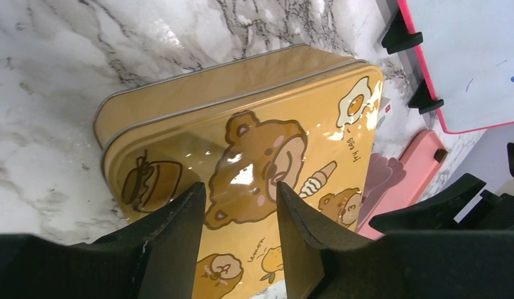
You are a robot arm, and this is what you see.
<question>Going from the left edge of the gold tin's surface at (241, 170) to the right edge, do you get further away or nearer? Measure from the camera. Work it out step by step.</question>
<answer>Normal (right, down, forward): [0.49, 0.46, -0.74]
Result: further away</answer>
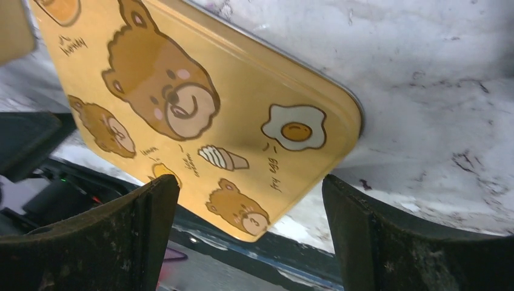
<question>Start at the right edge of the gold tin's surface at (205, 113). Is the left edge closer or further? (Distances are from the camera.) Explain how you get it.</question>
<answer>Normal (right, down, forward): [-0.42, 0.65, -0.63]
Result: further</answer>
